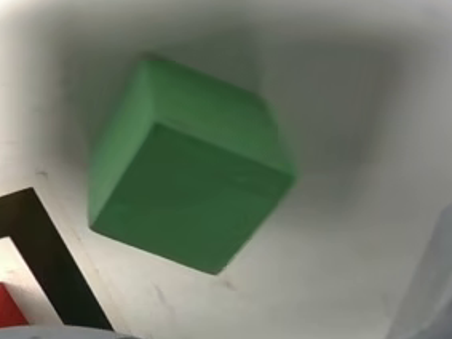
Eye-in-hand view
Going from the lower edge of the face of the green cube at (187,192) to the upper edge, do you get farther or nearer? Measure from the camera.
Nearer.
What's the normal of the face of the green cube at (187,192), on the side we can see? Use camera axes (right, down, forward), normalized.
x=0.15, y=0.57, z=-0.81
